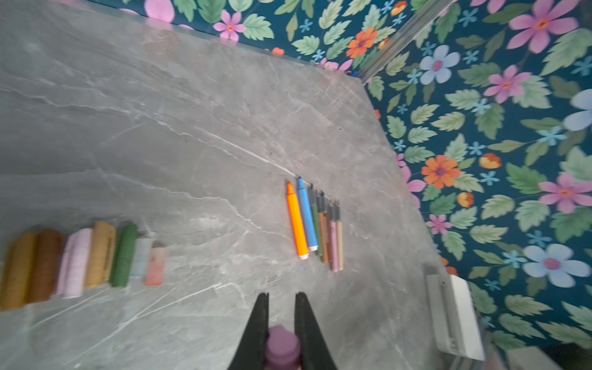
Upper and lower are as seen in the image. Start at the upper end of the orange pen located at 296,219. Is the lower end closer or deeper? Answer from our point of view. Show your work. Ends: lower 304,259; upper 288,181
Axis, upper to lower (right, down, forward): x=0.21, y=0.93, z=-0.31
Result: closer
